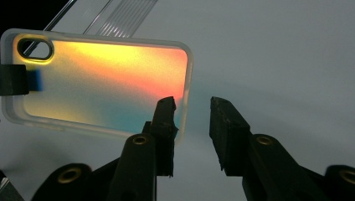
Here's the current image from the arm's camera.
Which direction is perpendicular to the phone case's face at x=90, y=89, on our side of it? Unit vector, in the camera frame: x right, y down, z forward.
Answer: (-0.05, 0.17, -0.98)
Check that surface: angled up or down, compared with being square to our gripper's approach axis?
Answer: Up
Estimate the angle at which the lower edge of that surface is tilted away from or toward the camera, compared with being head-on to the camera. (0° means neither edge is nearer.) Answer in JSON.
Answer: {"direction": "away", "degrees": 8}
